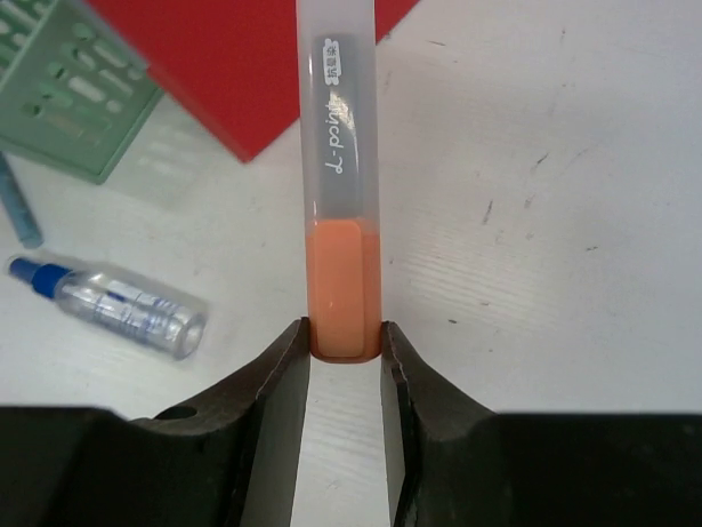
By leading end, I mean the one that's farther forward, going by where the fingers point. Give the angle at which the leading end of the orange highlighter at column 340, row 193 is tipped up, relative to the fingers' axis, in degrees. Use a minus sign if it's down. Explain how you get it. Ends: upper column 335, row 0; lower column 345, row 362
Axis, lower to upper (right, down, forward): [-0.02, -1.00, -0.01]
Fingers: [0.03, -0.75, 0.66]
Result: 42
